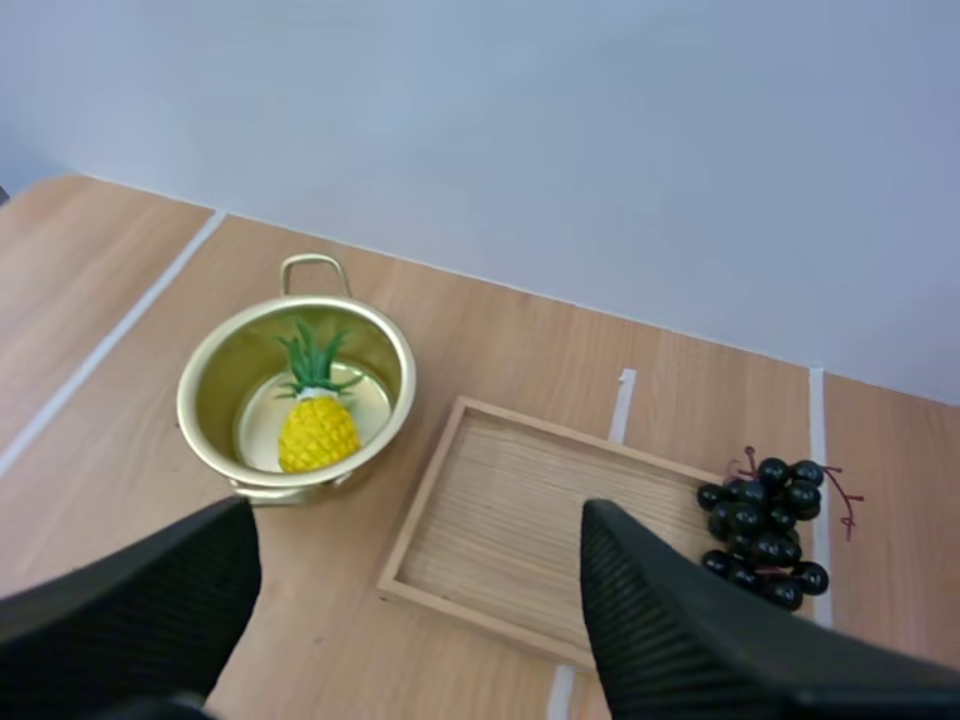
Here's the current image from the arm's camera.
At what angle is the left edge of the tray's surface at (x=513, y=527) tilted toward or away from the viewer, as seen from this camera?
5° toward
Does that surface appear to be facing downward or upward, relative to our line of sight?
up
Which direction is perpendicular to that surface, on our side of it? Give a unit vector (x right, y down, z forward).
x=0.04, y=-0.59, z=-0.81
